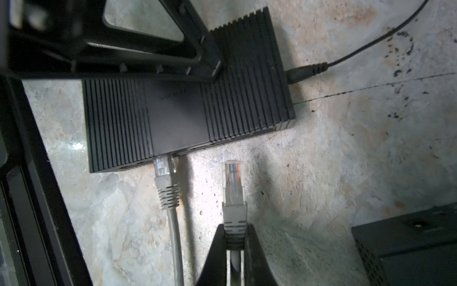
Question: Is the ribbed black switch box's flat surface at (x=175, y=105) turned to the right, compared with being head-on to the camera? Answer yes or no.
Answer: no

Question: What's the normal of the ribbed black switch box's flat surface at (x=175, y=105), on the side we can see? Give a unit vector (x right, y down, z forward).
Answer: [-0.23, -0.07, -0.97]

